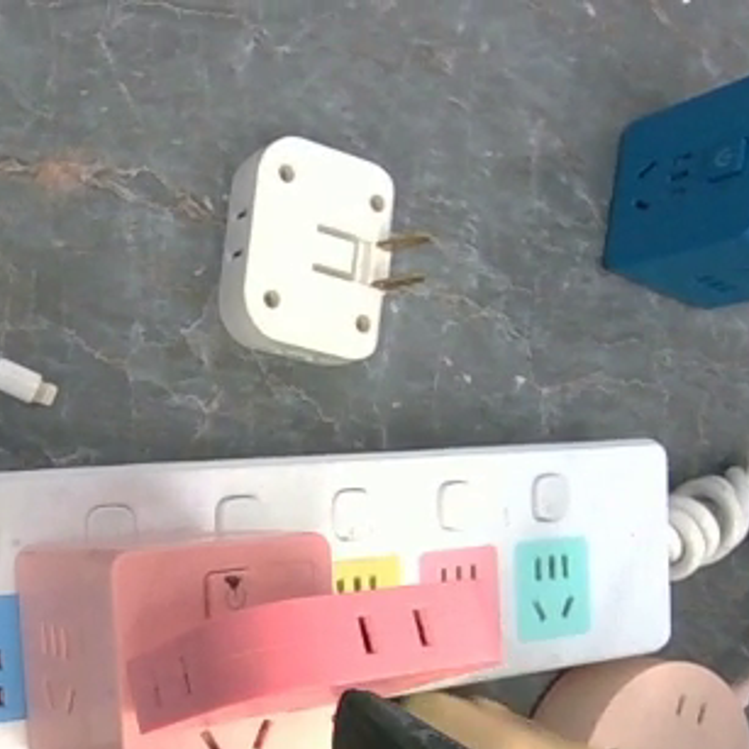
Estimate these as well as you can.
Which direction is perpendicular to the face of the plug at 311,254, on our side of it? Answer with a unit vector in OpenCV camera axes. [0.65, -0.11, -0.75]
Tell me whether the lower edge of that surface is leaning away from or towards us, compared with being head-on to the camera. towards us
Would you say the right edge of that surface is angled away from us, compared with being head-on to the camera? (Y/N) Y
